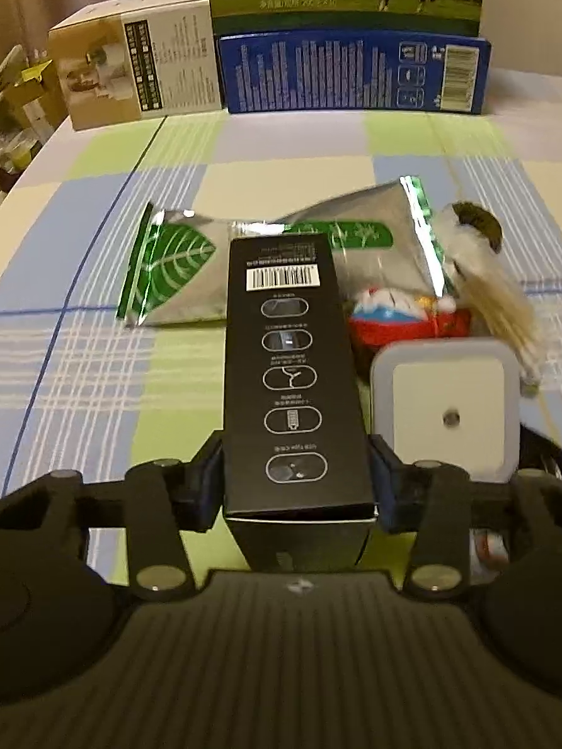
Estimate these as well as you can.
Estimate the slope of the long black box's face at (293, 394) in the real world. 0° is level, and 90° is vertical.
1°
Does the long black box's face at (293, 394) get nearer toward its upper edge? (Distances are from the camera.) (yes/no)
no
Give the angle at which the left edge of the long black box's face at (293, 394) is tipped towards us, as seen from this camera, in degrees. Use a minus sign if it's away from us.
-4
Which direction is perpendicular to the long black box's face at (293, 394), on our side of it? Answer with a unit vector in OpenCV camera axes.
x=-0.08, y=-0.58, z=-0.81
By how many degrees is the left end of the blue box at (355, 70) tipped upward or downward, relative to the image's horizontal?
1° downward
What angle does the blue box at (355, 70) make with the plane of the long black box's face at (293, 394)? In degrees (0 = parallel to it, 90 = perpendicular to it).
2°
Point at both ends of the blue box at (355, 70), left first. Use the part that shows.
(219, 81) and (491, 75)
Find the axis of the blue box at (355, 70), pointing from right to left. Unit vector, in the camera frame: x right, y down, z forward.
x=-0.99, y=0.04, z=0.11
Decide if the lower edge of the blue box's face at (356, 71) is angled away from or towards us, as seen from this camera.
away from us
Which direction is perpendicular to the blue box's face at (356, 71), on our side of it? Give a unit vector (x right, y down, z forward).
x=-0.03, y=0.81, z=-0.58
